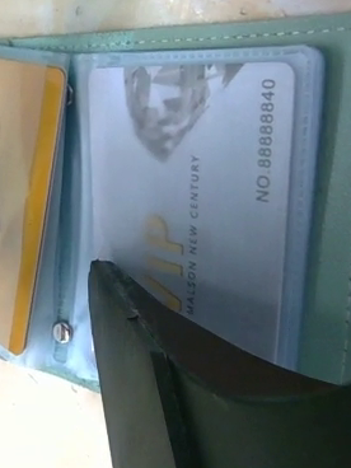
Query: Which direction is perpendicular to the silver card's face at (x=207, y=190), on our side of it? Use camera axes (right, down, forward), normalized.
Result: [-0.49, 0.20, -0.85]
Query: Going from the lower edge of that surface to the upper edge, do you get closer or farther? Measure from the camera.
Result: closer
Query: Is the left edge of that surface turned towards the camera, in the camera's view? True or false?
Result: false
